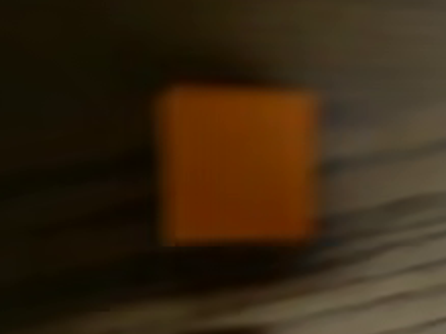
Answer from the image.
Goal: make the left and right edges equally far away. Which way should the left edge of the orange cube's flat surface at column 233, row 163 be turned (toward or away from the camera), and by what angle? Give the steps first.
Normal (right, down, forward): (0.06, 0.05, -1.00)
Result: Turn it away from the camera by 4°.
